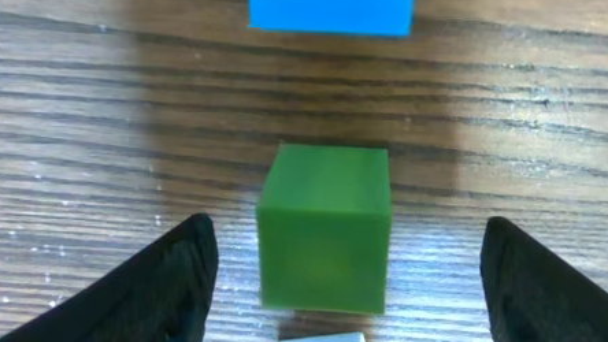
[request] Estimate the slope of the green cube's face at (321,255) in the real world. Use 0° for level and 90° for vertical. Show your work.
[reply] Normal (right, down, forward): (-0.15, 0.41, -0.90)
Up: (-0.12, 0.49, -0.86)
Result: 6°
